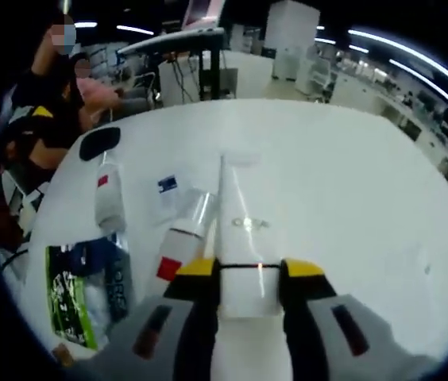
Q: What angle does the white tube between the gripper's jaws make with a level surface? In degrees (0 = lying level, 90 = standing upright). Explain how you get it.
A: Ends: upper x=239, y=154; lower x=254, y=317
Axis, lower to upper (right, down, forward): (0.03, -0.64, 0.77)
Up: (-0.04, -0.65, -0.76)
Result: 10 degrees.
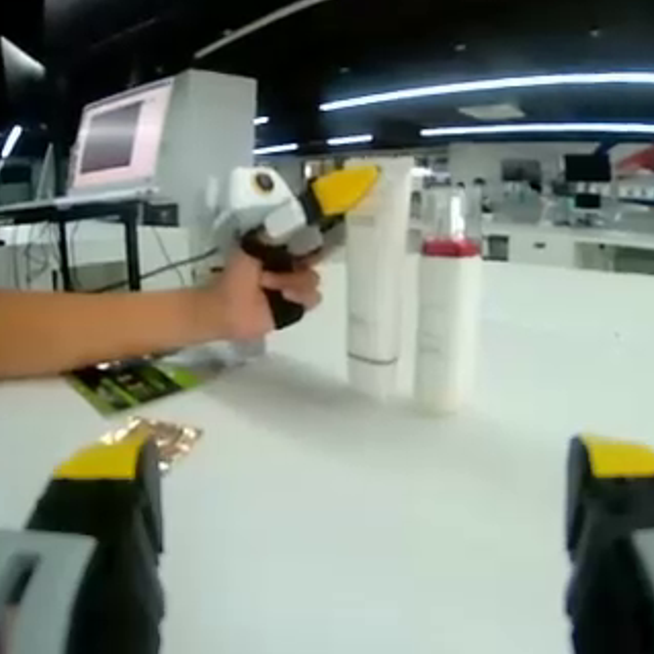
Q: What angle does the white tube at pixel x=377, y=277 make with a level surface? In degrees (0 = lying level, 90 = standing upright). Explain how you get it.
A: Ends: upper x=387, y=156; lower x=366, y=397
Axis, lower to upper (right, down, forward): (0.05, -0.92, -0.40)
Up: (-0.01, -0.96, -0.29)
Result: 82 degrees.
